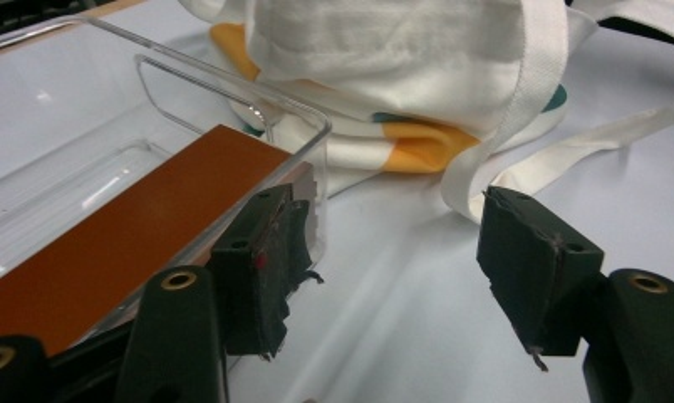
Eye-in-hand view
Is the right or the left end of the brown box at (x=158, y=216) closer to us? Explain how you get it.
Ends: left (x=4, y=335); right (x=269, y=130)
Axis, right to left (right, down, forward): [-0.55, 0.62, -0.55]
Result: left
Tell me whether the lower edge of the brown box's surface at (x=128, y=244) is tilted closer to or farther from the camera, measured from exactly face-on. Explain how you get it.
Normal (right, down, forward): [0.00, -0.66, -0.75]
Result: closer
